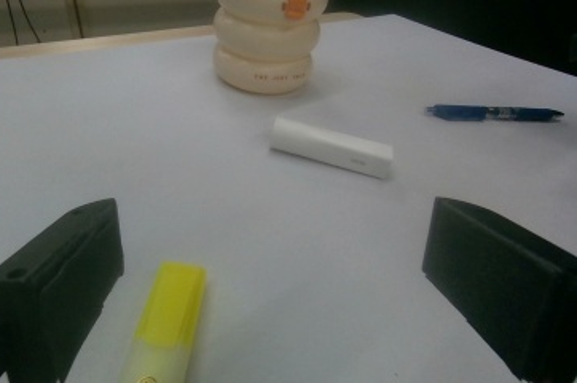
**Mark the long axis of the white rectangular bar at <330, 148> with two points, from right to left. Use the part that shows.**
<395, 165> and <270, 132>

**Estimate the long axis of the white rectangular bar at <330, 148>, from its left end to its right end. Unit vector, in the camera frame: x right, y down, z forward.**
(0.96, 0.27, -0.03)

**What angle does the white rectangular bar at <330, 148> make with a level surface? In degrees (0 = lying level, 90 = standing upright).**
1 deg

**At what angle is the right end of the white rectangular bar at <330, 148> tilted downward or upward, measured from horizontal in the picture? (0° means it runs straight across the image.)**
15 deg down

